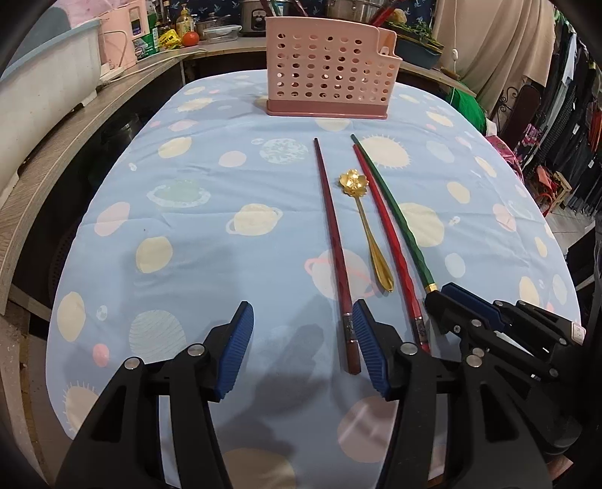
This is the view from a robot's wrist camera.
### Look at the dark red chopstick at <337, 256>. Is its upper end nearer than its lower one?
No

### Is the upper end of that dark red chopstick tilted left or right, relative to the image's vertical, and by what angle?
9° left

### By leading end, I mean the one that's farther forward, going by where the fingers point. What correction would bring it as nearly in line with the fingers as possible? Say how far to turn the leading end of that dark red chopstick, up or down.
Turn it 42° down

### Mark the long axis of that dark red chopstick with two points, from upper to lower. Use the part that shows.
<315, 138> and <353, 375>

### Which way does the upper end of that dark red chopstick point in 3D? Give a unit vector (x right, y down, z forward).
(-0.06, -0.84, 0.54)

